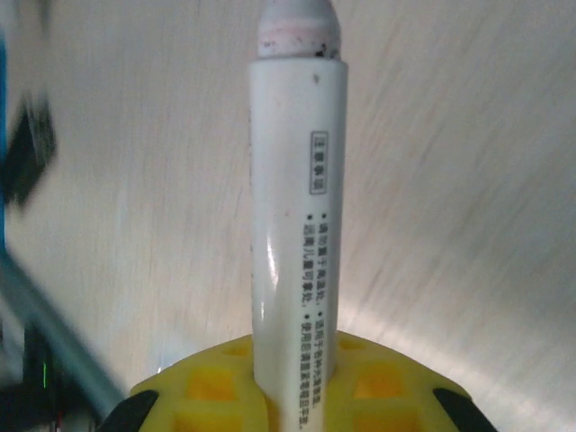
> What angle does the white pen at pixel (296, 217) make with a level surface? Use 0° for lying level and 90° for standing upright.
5 degrees
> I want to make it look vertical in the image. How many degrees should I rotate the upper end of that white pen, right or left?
Turn it 1 degree left
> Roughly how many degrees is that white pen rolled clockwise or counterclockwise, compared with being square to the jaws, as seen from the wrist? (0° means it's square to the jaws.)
2 degrees clockwise
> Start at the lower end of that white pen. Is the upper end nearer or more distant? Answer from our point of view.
Nearer
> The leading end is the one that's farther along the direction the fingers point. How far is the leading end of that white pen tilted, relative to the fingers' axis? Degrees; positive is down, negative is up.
-75
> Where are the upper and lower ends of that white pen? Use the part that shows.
(301, 0) and (292, 431)
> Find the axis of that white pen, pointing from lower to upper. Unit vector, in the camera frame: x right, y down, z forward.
[0.02, -0.98, -0.18]
